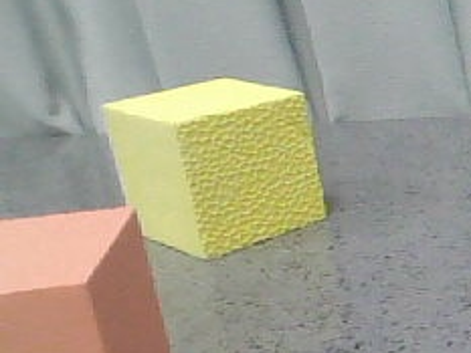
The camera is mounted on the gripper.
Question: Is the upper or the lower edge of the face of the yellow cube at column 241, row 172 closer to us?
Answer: the upper edge

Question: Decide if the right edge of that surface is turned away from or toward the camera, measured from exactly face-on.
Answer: away from the camera

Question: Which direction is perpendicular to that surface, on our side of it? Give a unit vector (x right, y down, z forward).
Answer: (0.49, 0.16, -0.85)

